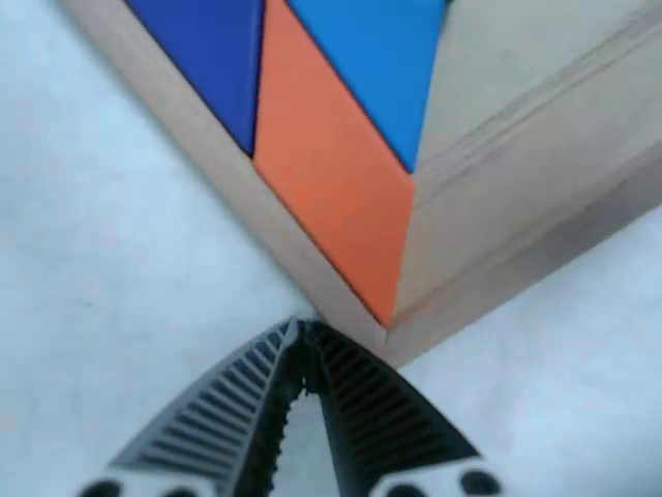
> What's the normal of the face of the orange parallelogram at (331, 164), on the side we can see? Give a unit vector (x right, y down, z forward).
x=0.00, y=0.28, z=-0.96
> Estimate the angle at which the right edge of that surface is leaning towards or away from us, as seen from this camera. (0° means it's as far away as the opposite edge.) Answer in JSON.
{"direction": "none", "degrees": 0}
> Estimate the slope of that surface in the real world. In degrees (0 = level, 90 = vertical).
1°
